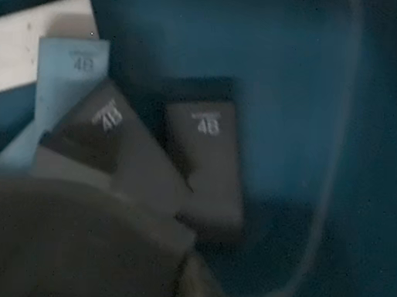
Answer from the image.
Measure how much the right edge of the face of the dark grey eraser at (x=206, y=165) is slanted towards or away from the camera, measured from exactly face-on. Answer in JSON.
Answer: {"direction": "away", "degrees": 7}
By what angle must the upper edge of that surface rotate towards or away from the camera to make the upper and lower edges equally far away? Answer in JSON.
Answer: {"turn": "away", "degrees": 8}
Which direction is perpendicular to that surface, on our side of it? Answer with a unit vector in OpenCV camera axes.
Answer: [0.12, 0.12, -0.99]
